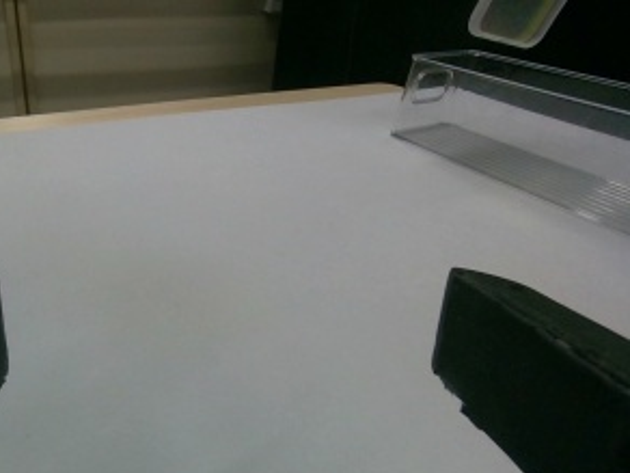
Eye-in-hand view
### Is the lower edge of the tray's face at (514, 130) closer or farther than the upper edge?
Farther.

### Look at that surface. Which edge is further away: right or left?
Left.

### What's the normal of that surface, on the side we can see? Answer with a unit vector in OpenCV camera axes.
(-0.70, 0.31, -0.64)

